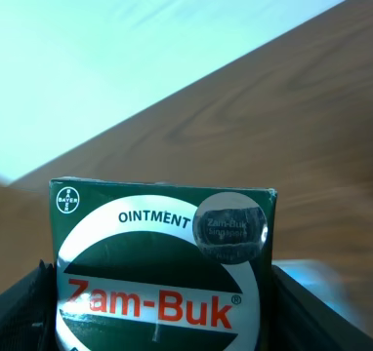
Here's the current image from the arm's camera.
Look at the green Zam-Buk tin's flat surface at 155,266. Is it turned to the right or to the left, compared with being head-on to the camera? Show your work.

Normal (right, down, forward): [-0.08, -0.06, -1.00]
Result: to the left

